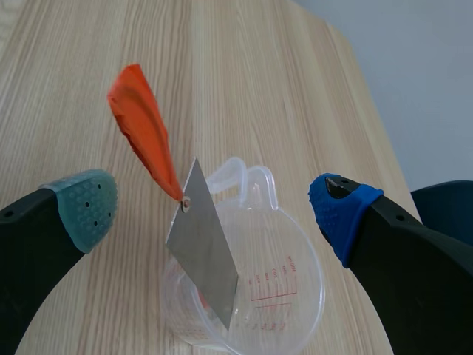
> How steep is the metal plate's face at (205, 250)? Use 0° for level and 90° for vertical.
51 degrees
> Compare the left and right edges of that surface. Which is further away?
the right edge
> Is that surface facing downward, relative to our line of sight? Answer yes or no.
yes
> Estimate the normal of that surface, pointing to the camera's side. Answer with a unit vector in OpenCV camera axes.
[0.97, 0.07, -0.23]
